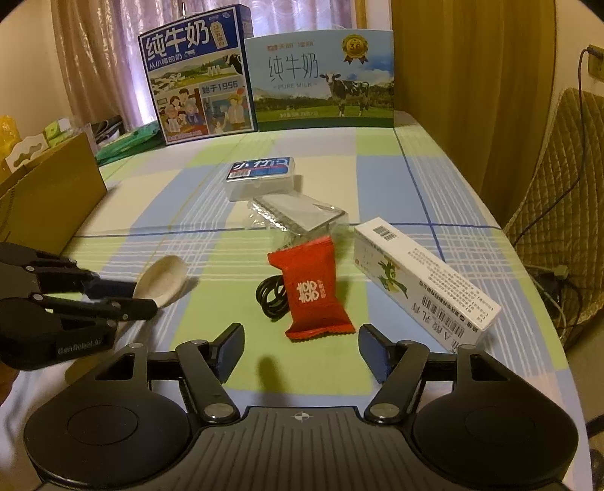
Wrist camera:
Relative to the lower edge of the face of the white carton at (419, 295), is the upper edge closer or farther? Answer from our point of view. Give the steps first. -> Normal (right, down, forward): [-0.86, 0.34, -0.38]
Result: Closer.
